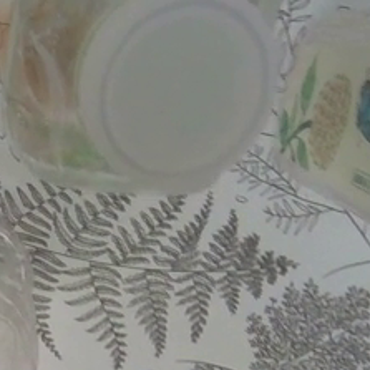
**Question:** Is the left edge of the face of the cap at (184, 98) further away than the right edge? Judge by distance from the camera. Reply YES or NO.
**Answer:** NO

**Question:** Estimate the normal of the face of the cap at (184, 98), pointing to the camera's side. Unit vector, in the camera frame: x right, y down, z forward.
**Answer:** (0.25, 0.22, -0.94)

